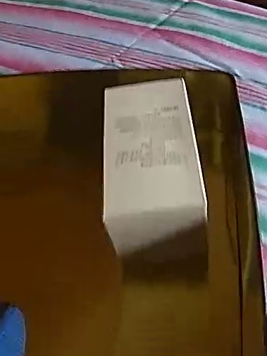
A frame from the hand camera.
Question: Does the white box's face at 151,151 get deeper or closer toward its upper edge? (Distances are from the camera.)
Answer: Deeper

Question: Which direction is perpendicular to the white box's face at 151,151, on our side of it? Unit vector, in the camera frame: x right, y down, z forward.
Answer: [-0.14, -0.63, -0.77]

